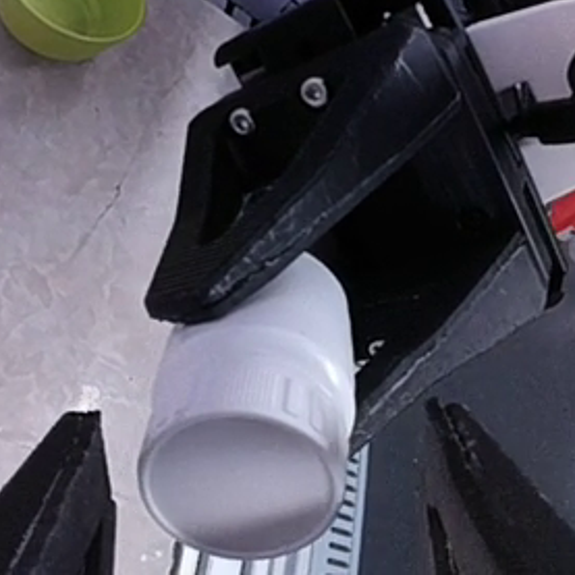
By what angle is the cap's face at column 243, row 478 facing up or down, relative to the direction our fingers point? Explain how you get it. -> Normal (right, down, forward): [-0.06, 0.41, -0.91]
Fingers: [-0.04, -0.67, 0.74]
Result: Up by 18°.
